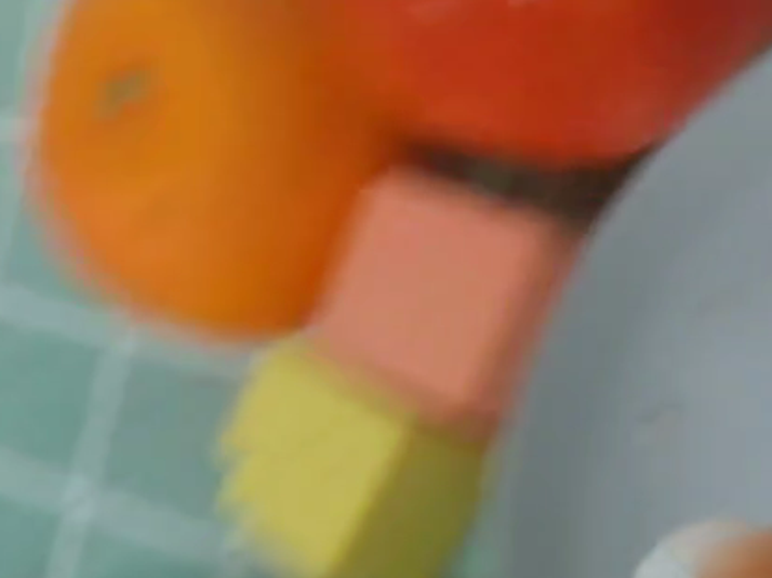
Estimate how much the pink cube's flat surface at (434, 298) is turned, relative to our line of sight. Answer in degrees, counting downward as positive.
-11
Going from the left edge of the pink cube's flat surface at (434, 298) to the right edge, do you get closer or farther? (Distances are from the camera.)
closer
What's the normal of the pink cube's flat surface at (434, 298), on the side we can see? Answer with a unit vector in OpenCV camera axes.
x=-0.52, y=-0.18, z=-0.84
